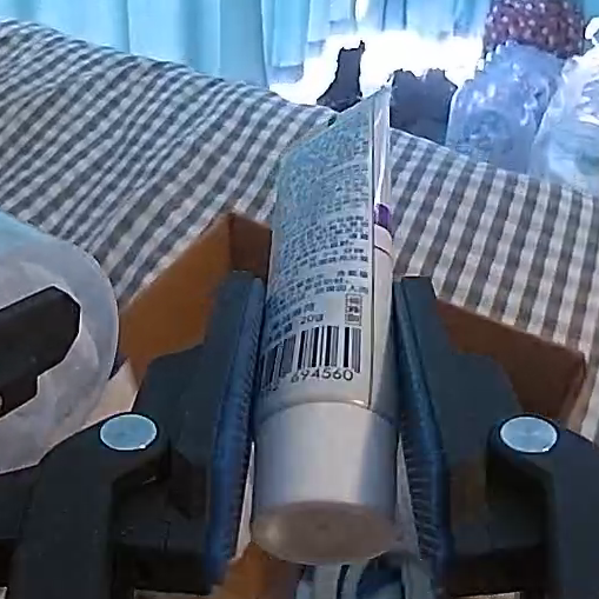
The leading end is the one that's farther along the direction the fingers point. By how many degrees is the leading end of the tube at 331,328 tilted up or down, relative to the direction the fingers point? up by 21°
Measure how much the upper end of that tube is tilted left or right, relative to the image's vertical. right by 4°
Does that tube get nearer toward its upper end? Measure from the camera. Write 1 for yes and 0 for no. 0
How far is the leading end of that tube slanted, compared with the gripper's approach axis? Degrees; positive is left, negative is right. -4
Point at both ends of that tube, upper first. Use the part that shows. 346,88 and 314,566
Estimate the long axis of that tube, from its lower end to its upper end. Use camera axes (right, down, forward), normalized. (0.08, -0.77, 0.63)
